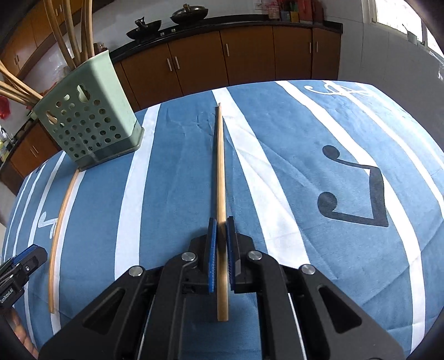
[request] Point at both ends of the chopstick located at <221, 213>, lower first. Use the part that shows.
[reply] <222, 321> and <219, 103>
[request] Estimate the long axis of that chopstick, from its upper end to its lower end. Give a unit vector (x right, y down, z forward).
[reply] (0.01, 0.78, -0.62)
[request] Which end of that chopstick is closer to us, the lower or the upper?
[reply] The lower end
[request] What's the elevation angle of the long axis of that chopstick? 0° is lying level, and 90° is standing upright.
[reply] 0 deg
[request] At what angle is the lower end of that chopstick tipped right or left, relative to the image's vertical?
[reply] 1 deg right
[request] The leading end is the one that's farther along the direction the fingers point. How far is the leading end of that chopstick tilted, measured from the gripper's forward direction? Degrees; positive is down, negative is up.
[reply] -36
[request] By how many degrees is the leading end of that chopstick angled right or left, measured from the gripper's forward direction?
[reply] 1 deg left
